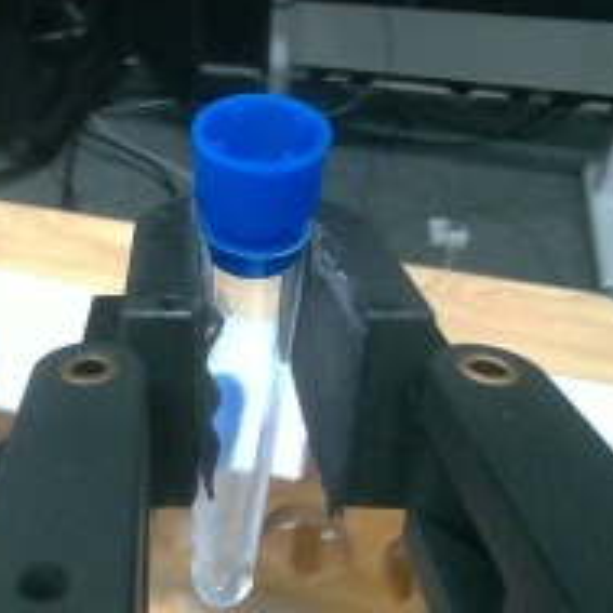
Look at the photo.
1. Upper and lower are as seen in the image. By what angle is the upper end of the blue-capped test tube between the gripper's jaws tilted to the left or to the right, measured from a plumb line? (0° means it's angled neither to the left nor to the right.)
Right by 1 degree.
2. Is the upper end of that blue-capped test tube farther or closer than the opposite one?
Closer.
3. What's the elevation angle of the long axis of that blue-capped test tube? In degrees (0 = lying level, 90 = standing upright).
88 degrees.
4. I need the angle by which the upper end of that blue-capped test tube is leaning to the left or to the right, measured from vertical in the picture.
Right by 4 degrees.
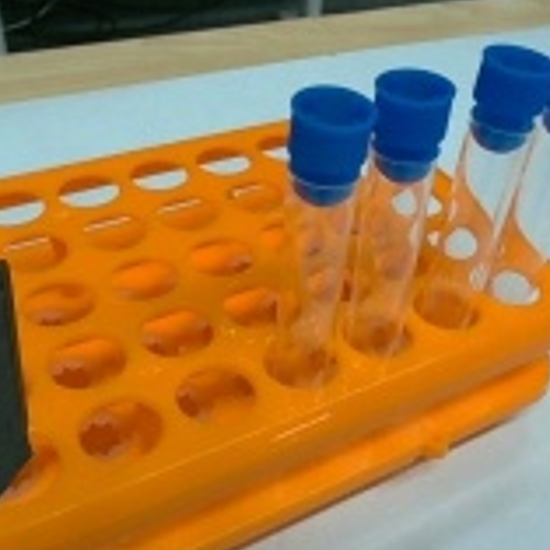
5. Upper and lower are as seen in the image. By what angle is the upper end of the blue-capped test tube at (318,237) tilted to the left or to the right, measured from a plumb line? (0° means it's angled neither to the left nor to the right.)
Right by 1 degree.
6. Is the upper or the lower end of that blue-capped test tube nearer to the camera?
Upper.
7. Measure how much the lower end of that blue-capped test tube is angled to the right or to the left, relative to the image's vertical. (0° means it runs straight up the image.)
Left by 8 degrees.
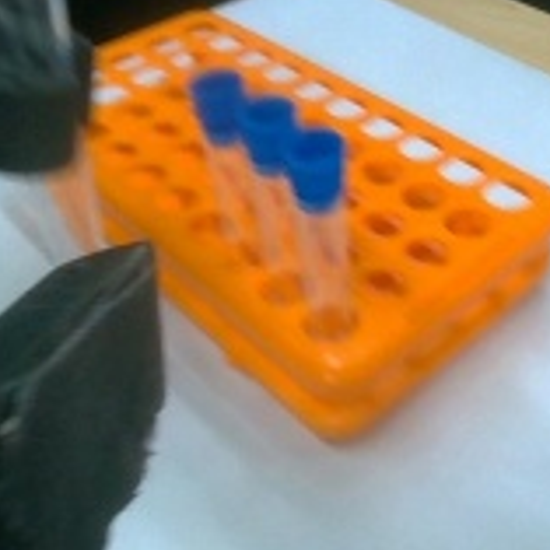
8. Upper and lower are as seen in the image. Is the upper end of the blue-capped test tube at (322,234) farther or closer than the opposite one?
Closer.
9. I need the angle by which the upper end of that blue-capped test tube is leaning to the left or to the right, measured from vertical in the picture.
Left by 6 degrees.
